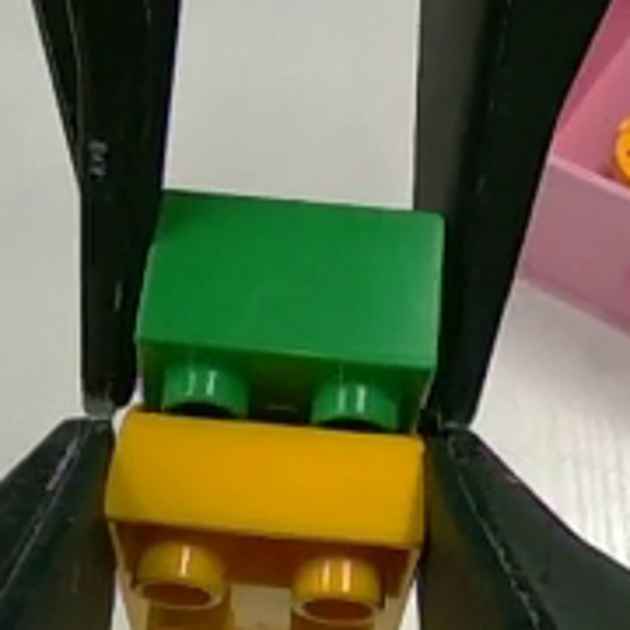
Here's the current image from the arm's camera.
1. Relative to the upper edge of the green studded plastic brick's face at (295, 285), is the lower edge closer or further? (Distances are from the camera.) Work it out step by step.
Normal (right, down, forward): x=0.01, y=-0.48, z=-0.88
Result: closer
